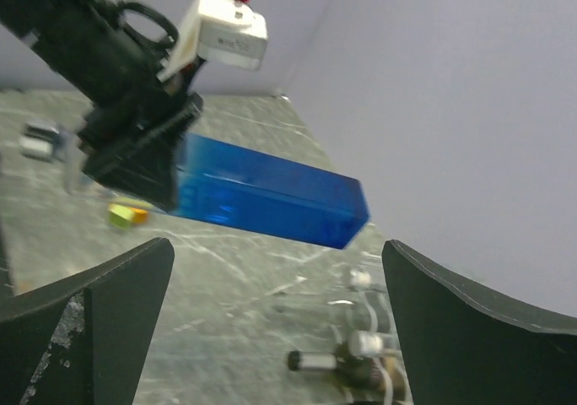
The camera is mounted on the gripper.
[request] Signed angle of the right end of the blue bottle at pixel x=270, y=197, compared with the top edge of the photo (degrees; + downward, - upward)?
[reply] 15
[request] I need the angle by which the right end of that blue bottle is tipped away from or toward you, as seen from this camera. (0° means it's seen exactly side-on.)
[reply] 17 degrees away
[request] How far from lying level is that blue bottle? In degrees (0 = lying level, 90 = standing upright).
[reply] 3 degrees
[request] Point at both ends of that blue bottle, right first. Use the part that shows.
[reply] x=367, y=222 and x=172, y=172
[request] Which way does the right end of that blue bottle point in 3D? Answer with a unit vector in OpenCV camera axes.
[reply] x=0.92, y=0.24, z=0.32
